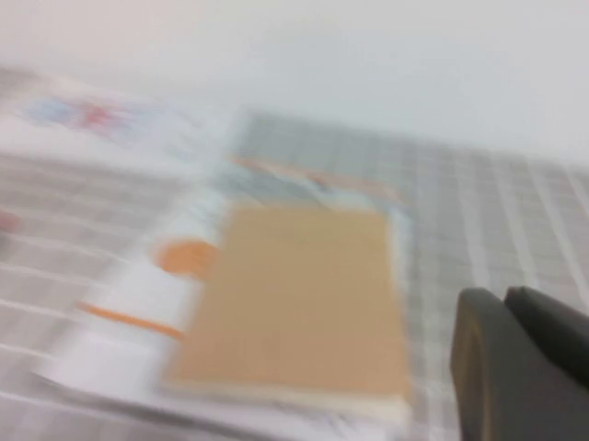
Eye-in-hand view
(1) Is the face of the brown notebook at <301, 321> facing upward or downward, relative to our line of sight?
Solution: Up.
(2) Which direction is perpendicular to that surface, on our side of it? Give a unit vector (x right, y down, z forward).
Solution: [0.05, -0.84, -0.54]
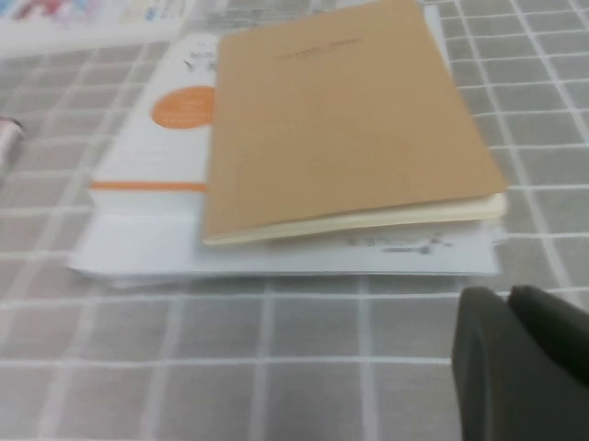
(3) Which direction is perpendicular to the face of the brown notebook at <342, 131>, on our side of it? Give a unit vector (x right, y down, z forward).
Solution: [-0.19, -0.68, -0.70]
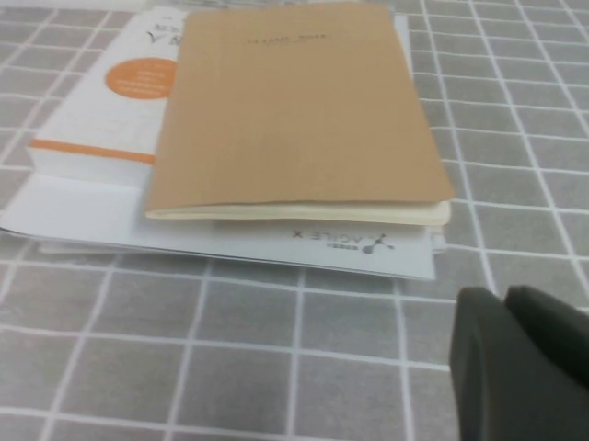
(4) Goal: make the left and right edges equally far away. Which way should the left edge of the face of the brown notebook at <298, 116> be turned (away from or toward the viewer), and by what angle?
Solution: Turn it toward the viewer by 4°.
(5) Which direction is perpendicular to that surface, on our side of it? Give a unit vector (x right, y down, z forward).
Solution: [-0.04, -0.70, -0.71]
